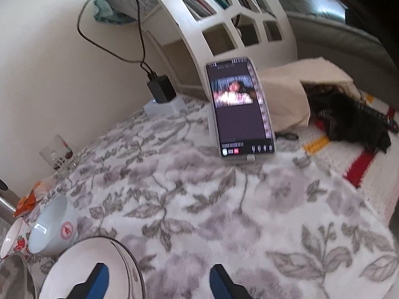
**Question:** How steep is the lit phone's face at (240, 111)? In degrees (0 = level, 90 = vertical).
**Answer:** 39 degrees

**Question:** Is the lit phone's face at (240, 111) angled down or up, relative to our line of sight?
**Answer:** Up

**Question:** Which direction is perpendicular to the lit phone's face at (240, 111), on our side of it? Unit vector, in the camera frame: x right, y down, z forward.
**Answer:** x=-0.32, y=-0.22, z=-0.92

